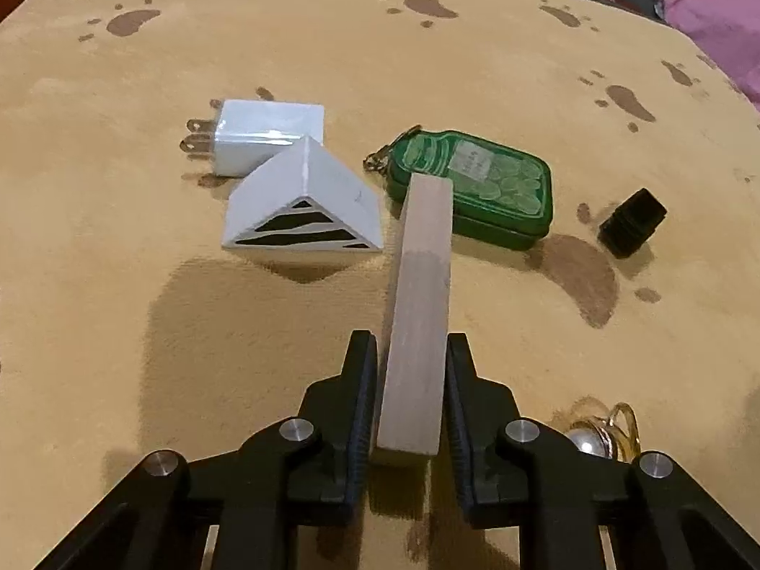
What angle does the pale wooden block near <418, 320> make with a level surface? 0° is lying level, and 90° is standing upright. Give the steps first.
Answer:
Ends: lower <404, 465>; upper <431, 174>
Axis, upper to lower (right, down, forward): x=-0.13, y=0.82, z=-0.56
Up: x=0.14, y=-0.52, z=-0.84
Result: 2°
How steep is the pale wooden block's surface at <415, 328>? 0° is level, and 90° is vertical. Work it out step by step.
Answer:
Normal (right, down, forward): x=0.05, y=-0.56, z=-0.83
Up: x=0.14, y=-0.52, z=-0.84
Result: 6°
